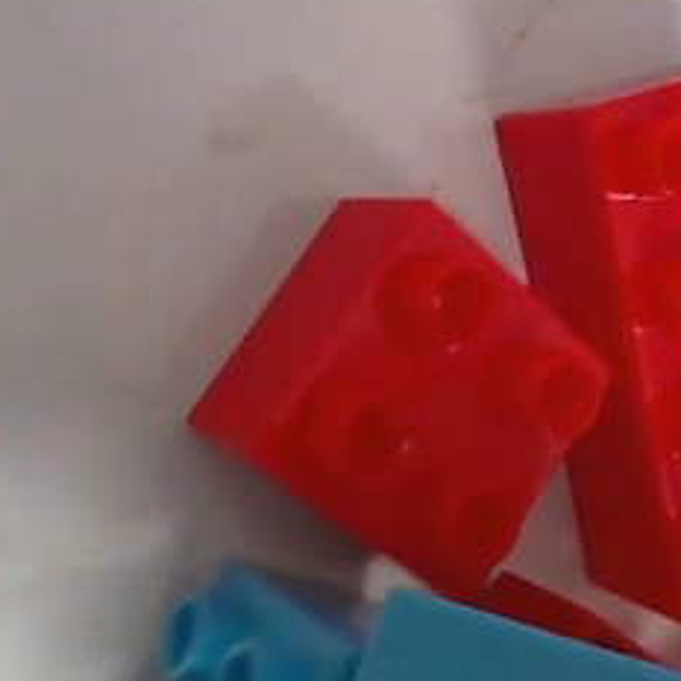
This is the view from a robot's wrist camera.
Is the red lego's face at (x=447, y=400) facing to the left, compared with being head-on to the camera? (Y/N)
N

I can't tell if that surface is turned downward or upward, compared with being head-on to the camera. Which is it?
Down.

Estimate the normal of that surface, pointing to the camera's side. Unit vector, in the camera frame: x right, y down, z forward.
(0.45, 0.10, -0.89)

